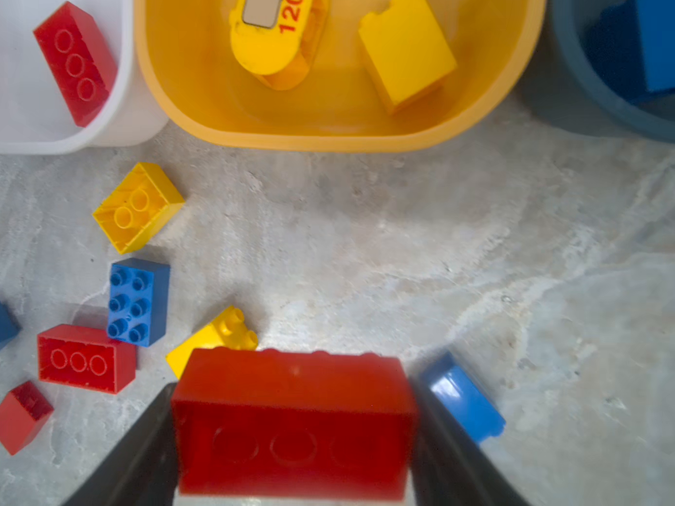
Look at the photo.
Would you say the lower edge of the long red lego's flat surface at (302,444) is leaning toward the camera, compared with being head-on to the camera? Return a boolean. False
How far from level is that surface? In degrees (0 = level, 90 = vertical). 15°
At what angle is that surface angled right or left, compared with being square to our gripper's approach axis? 2° left
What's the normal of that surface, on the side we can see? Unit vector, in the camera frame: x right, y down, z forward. [0.09, 0.36, -0.93]
